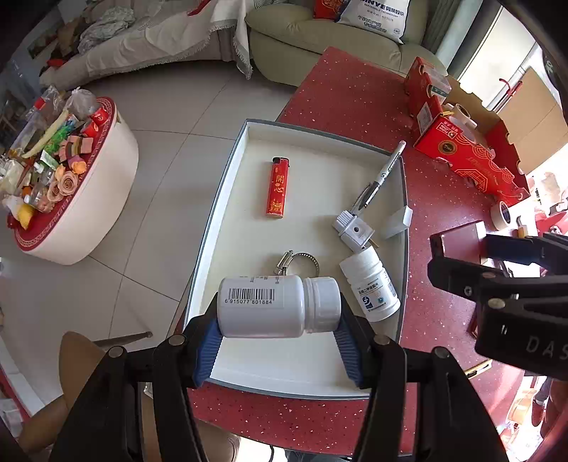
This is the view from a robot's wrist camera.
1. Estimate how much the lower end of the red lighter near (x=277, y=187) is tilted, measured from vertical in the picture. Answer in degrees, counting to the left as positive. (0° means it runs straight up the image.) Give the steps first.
Ends: lower (x=273, y=217); upper (x=281, y=157)
Result: 7
